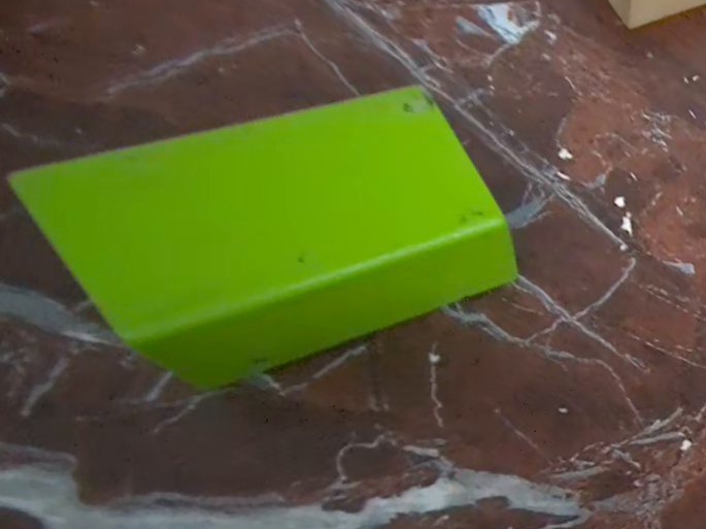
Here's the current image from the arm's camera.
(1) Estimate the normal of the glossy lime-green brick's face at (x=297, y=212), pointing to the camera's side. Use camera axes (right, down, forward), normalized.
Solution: [-0.18, -0.36, -0.92]
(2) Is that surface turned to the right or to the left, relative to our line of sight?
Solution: to the left
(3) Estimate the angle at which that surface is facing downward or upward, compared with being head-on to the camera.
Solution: upward by 24°
